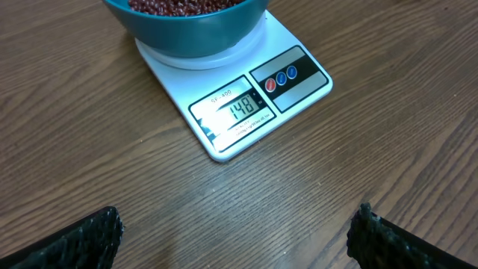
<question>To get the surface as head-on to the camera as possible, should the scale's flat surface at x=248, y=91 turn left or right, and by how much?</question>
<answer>Turn it 8 degrees left.</answer>
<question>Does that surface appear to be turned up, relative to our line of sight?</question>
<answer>Yes.</answer>
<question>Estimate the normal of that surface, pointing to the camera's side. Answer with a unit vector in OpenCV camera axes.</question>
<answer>x=0.08, y=-0.32, z=-0.94</answer>
